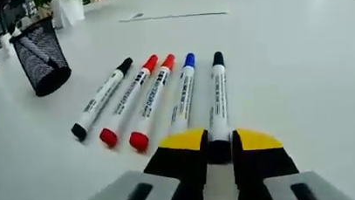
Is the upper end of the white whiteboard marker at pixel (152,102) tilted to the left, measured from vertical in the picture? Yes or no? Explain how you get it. Ends: upper (172,54); lower (134,149)
Result: No
